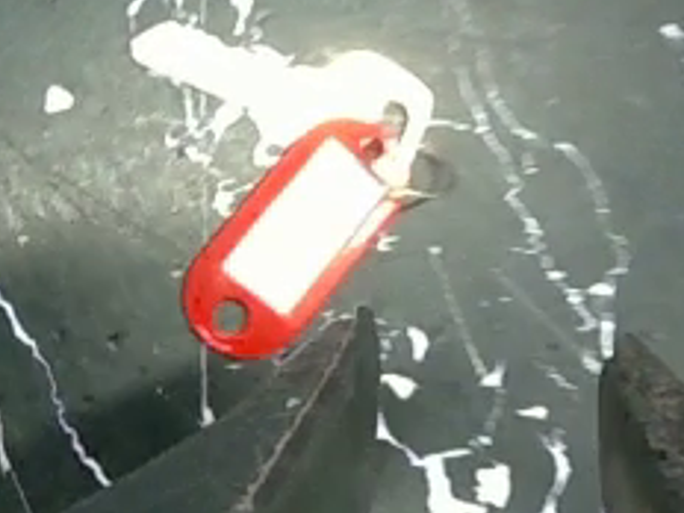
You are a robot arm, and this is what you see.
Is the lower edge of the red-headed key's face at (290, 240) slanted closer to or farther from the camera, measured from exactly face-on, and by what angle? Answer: 1° closer
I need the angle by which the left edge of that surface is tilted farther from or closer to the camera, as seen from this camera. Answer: 6° closer
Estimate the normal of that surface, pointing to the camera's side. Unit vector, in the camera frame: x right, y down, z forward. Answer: (0.15, -0.01, -0.99)
